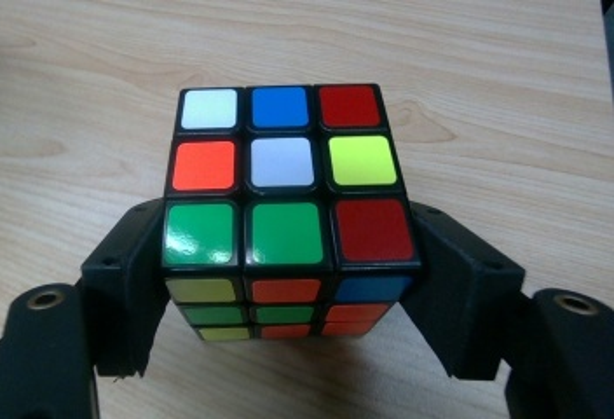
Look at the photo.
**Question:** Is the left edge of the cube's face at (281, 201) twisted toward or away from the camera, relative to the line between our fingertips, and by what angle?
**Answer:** 3° away

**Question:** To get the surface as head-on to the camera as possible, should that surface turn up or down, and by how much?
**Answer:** turn it 31° down

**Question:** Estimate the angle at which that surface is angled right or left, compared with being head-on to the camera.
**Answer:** 3° right

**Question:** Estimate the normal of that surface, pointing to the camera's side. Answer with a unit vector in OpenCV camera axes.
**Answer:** x=0.10, y=-0.50, z=-0.86

